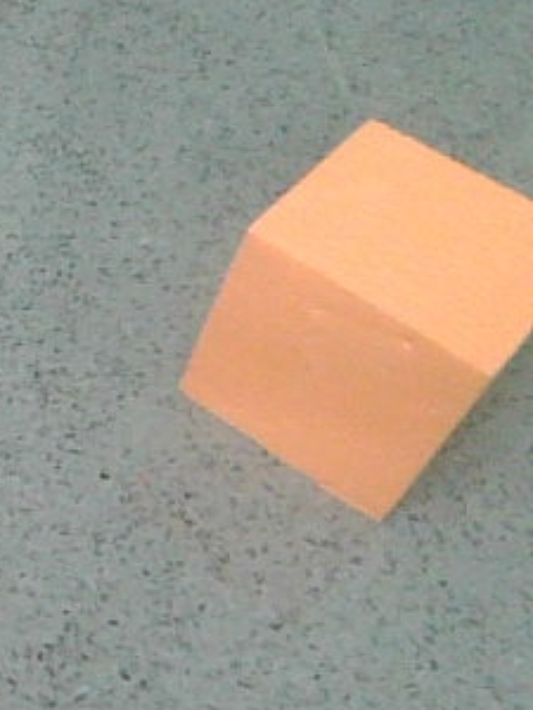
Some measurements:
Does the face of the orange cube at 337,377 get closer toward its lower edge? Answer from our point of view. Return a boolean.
false
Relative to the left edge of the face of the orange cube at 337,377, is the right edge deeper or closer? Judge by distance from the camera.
closer
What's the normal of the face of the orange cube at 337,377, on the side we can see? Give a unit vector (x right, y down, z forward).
(-0.50, 0.53, -0.68)
